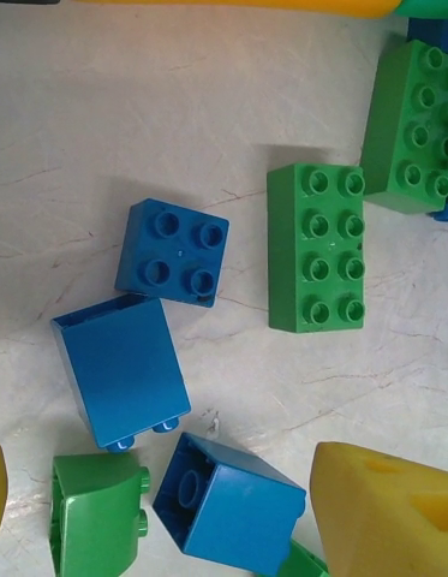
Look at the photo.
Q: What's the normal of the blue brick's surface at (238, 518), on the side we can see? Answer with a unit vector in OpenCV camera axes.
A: [0.44, 0.05, -0.90]
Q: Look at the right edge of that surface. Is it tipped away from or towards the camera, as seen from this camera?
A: Away.
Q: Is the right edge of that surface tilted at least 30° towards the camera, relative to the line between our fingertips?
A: No.
